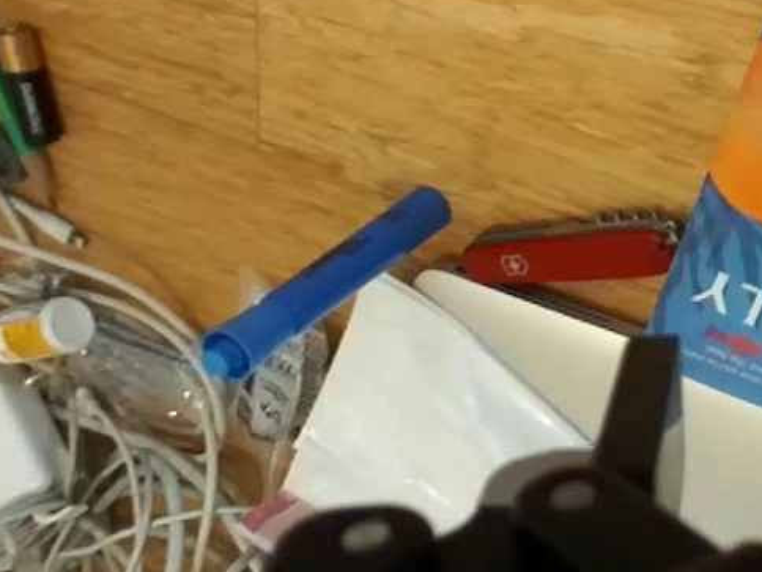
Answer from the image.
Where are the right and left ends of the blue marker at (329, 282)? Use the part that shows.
(445, 198) and (205, 372)
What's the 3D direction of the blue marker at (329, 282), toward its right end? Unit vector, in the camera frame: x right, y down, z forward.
x=0.54, y=-0.44, z=0.72
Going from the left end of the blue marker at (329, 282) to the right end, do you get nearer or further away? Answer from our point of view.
Further away
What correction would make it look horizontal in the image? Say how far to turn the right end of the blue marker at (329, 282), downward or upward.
Turn it downward by 36 degrees
